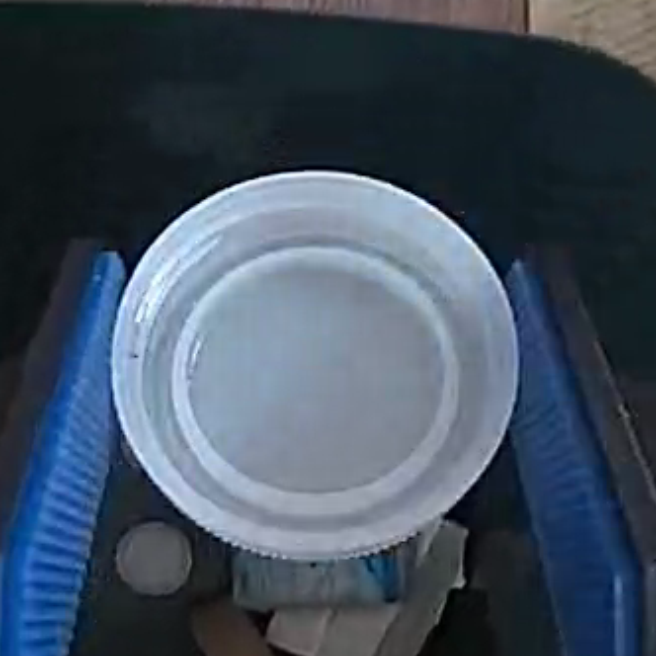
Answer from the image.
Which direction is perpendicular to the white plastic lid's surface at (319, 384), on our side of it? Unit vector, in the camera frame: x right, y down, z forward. [0.02, -0.27, -0.96]
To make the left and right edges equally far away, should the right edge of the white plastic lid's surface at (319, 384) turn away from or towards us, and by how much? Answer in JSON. {"turn": "towards", "degrees": 1}
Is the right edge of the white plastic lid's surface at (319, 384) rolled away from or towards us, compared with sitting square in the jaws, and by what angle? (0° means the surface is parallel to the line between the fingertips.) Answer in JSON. {"direction": "none", "degrees": 0}
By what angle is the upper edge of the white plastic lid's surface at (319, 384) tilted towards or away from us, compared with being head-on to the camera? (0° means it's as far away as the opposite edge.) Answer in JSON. {"direction": "away", "degrees": 13}
